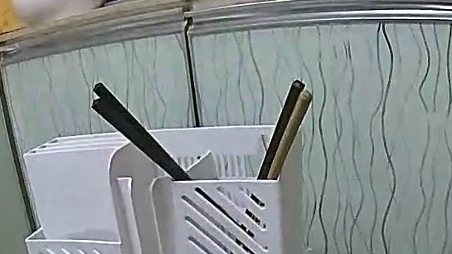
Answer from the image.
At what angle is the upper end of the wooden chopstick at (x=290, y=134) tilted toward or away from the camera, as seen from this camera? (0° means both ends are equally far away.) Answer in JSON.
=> {"direction": "toward", "degrees": 44}
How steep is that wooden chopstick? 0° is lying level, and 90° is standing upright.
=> 53 deg
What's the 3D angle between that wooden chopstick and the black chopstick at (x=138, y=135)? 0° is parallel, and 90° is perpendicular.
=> 48 deg
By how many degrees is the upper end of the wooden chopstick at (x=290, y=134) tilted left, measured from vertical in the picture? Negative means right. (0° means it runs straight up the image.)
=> -22
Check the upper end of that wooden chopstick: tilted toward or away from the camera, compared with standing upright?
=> Toward
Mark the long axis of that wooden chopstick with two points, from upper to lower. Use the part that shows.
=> (x=308, y=90) and (x=271, y=179)
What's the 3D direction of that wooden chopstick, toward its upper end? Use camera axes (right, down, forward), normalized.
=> [0.18, -0.68, -0.71]
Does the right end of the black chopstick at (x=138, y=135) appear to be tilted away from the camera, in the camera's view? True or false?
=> True
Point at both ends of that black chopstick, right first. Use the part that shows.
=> (x=186, y=182) and (x=90, y=89)
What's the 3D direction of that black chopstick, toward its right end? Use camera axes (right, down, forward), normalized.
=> [0.59, 0.68, 0.44]
